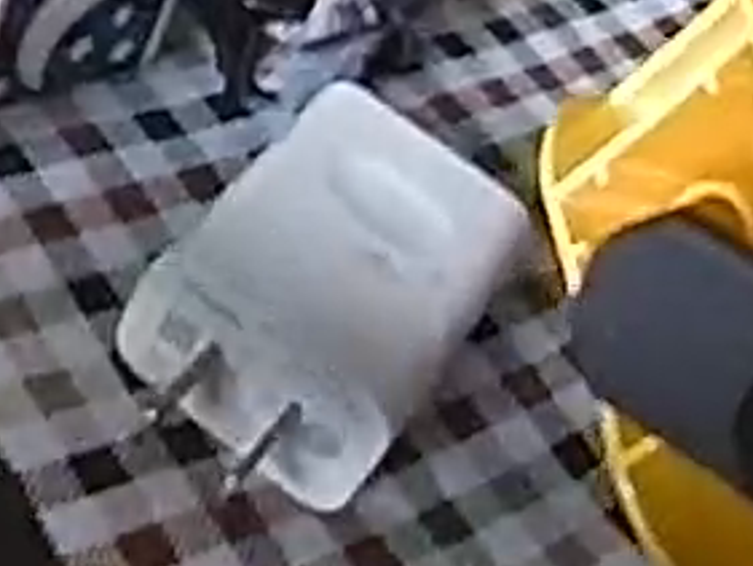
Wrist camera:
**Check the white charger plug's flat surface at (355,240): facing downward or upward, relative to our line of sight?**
Up.

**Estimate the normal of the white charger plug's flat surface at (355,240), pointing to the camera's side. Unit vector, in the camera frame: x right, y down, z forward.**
x=0.40, y=-0.62, z=-0.67

